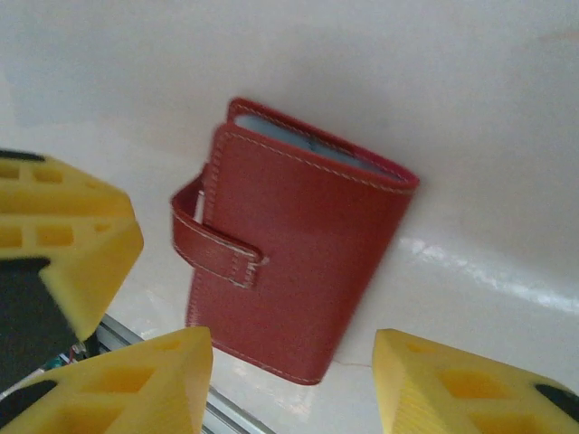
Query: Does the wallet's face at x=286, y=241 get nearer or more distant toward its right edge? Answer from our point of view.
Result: nearer
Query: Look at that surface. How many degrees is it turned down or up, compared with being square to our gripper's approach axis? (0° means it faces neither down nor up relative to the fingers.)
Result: 2° down
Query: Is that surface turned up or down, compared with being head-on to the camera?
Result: down
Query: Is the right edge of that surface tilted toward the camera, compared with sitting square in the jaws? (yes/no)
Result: yes
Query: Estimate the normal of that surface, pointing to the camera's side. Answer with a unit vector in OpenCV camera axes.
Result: x=-0.25, y=0.46, z=-0.85
